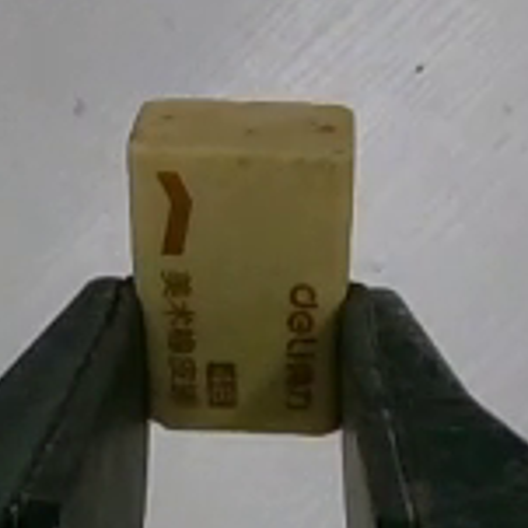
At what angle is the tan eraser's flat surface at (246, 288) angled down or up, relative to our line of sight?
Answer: down by 32 degrees
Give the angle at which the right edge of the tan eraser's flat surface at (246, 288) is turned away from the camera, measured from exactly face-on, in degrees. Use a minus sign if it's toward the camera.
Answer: -6
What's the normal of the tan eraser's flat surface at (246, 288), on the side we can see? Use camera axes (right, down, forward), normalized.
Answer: (-0.07, 0.51, -0.86)
